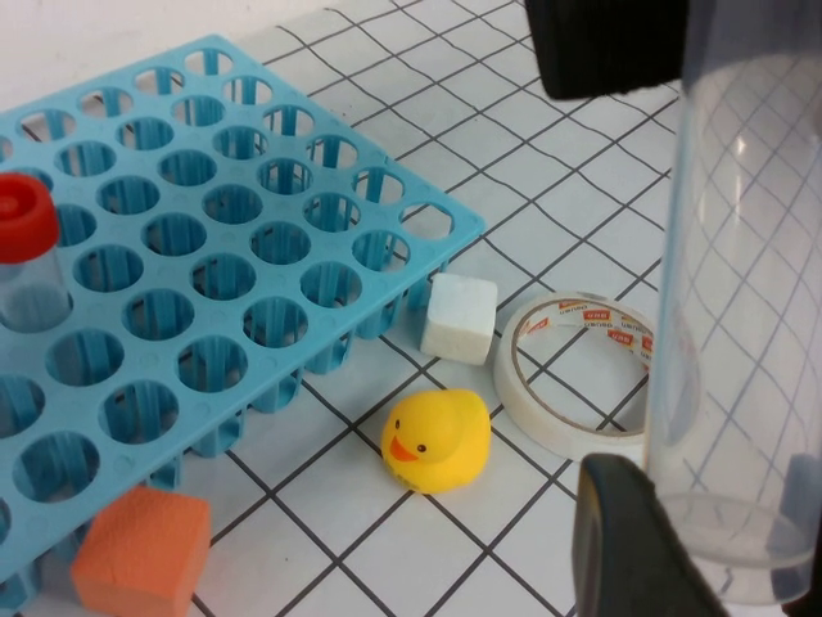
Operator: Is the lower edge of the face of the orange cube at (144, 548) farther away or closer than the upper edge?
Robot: closer
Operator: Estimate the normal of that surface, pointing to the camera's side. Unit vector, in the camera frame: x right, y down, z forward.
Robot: (0.19, -0.66, -0.73)
